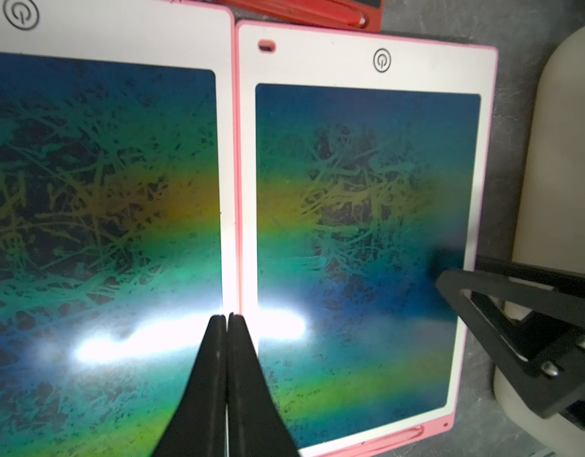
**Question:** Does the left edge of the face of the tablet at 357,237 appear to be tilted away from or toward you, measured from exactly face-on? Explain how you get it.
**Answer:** Normal (right, down, forward): x=0.51, y=0.14, z=-0.85
Result: Toward

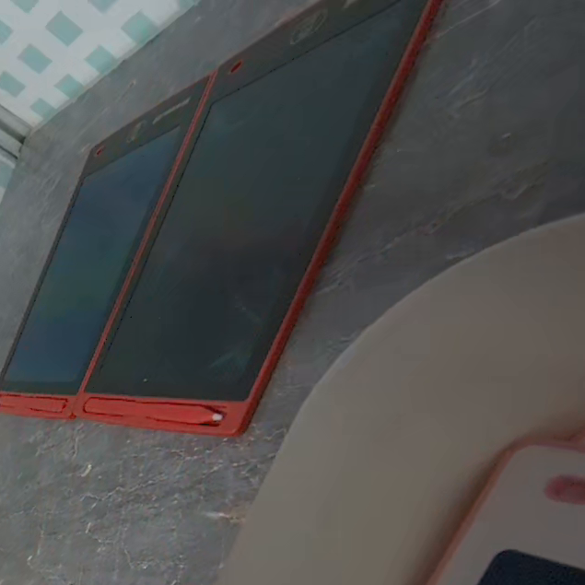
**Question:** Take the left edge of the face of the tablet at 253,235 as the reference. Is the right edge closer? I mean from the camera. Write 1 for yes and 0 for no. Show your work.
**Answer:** Normal (right, down, forward): x=-0.62, y=-0.49, z=-0.61
Result: 1

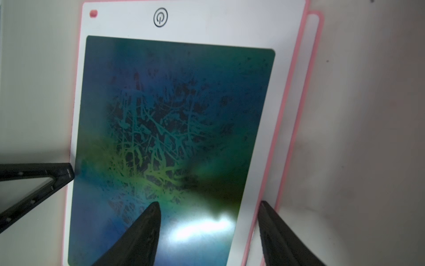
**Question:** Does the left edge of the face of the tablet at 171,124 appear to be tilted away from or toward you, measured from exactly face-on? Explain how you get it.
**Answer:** Normal (right, down, forward): x=-0.33, y=0.06, z=-0.94
Result: Away

